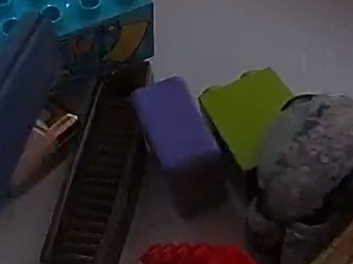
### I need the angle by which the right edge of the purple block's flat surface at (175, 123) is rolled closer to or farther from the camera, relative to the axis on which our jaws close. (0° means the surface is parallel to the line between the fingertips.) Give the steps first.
Normal (right, down, forward): x=-0.16, y=-0.49, z=-0.86
Line between the fingertips: x=1.00, y=0.02, z=-0.06
Result: 7 deg closer

